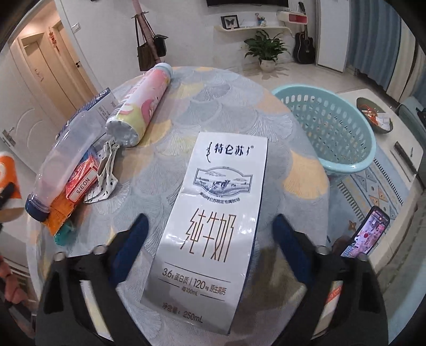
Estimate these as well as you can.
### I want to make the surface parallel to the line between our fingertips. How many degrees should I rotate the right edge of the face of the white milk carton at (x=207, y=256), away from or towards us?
turn it away from us by 7 degrees

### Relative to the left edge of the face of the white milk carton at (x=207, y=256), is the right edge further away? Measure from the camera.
no

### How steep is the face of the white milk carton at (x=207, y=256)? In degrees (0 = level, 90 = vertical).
5 degrees

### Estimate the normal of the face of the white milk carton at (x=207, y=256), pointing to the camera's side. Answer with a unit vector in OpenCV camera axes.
[-0.11, -0.53, -0.84]

